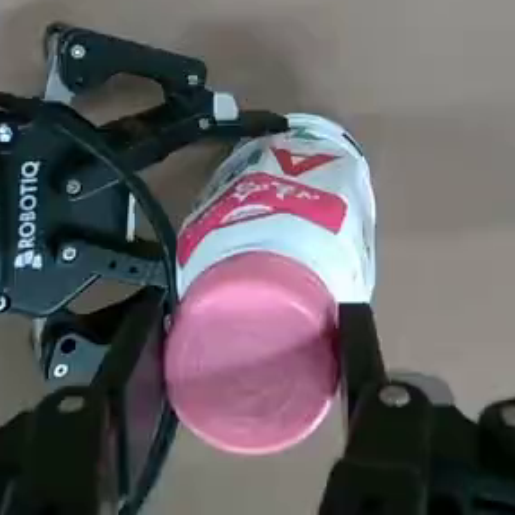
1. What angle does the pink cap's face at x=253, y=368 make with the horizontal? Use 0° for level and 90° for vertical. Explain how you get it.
Normal (right, down, forward): (-0.01, 0.22, -0.98)
Up: (-0.11, 0.34, -0.93)
Result: 9°
